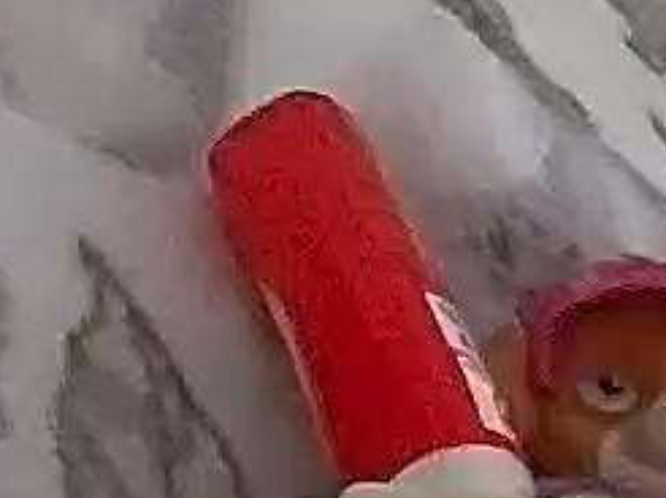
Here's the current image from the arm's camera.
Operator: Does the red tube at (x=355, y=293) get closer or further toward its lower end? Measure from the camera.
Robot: closer
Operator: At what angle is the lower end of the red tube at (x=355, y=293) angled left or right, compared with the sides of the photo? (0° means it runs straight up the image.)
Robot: 25 degrees right
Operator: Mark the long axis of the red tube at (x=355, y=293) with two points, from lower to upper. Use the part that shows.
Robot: (x=437, y=484) and (x=261, y=108)
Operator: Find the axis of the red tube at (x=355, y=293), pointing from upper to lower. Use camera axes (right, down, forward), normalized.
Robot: [0.33, 0.71, -0.62]
